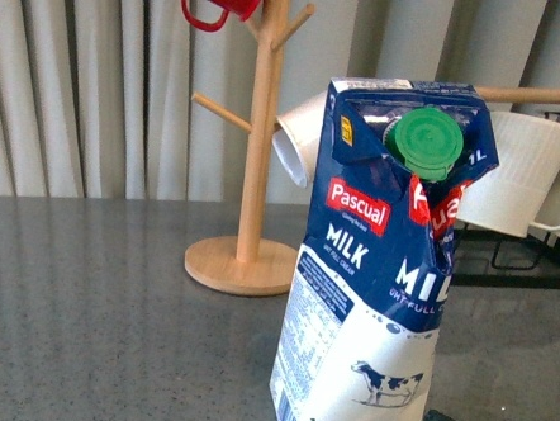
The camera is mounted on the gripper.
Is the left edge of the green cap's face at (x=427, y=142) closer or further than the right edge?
closer
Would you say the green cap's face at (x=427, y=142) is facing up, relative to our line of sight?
yes
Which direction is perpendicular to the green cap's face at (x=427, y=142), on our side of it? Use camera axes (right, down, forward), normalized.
(0.15, -0.41, -0.90)
